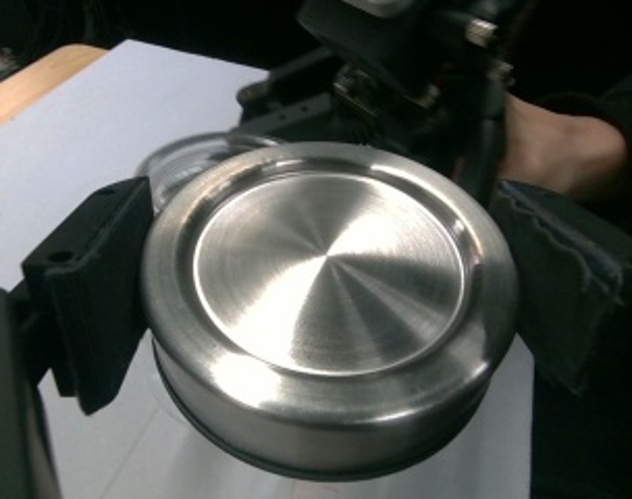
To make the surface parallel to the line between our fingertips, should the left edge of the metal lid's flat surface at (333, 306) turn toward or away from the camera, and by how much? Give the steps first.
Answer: Normal (right, down, forward): x=0.02, y=-0.66, z=-0.75
Line between the fingertips: x=1.00, y=0.00, z=0.05
Result: Turn it 1° toward the camera.
